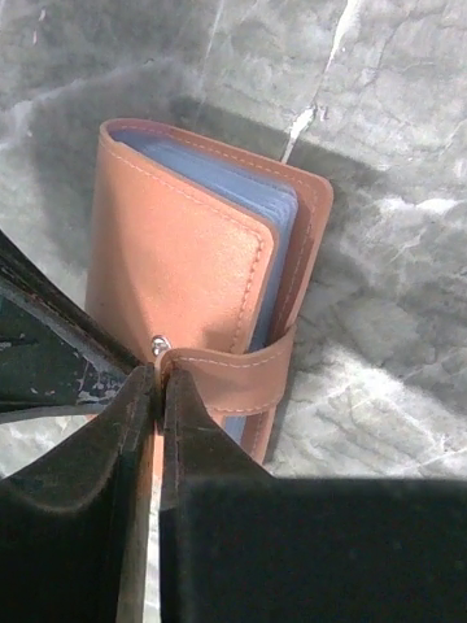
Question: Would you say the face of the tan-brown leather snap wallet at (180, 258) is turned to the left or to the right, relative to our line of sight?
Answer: Left.

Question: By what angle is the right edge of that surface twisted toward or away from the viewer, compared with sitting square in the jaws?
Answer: 41 deg toward.

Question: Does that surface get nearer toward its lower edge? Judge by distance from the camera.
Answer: No.

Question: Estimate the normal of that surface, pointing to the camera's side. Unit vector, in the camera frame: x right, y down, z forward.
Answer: x=-0.60, y=0.28, z=-0.75

